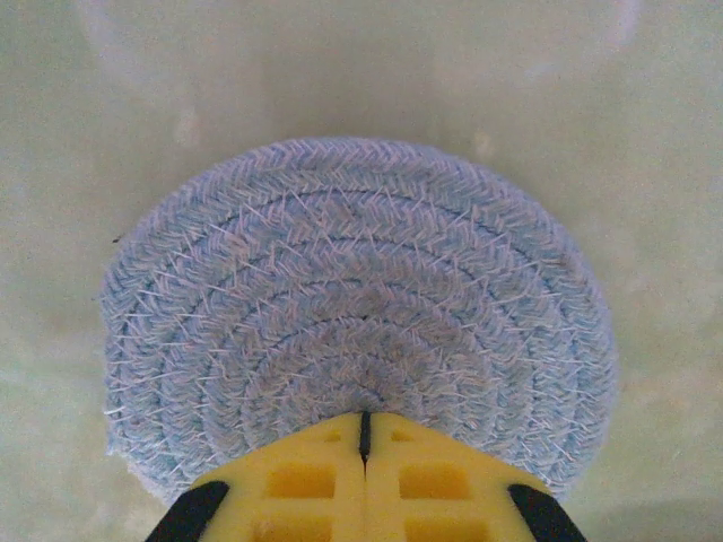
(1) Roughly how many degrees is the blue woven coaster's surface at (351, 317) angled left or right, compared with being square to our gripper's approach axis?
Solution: Right by 3°
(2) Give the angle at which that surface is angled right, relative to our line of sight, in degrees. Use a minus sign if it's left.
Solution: 0
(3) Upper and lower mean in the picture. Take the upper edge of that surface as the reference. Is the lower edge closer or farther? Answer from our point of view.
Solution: Farther
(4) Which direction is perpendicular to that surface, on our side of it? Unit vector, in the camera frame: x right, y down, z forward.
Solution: [0.03, 0.33, -0.94]
